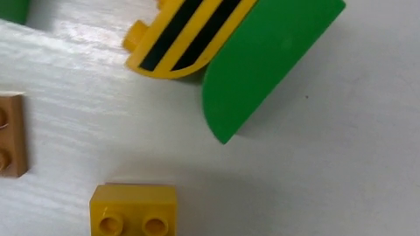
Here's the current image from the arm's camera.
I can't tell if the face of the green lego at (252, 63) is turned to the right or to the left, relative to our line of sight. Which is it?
Right.

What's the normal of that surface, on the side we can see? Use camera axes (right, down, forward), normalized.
(0.12, 0.15, -0.98)

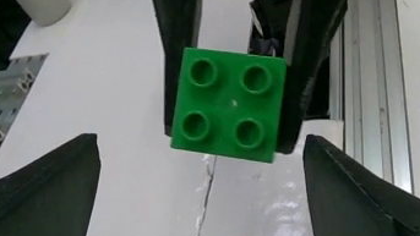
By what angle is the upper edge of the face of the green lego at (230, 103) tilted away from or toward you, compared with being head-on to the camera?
Toward by 8°.

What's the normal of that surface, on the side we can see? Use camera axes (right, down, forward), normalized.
(0.02, 0.17, -0.99)

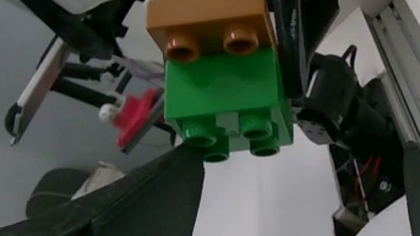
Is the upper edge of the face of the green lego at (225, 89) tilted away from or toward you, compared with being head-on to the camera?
Away.

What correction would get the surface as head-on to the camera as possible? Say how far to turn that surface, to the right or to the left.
Turn it right by 18°.

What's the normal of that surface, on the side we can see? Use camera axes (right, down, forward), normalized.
(-0.31, -0.38, -0.87)

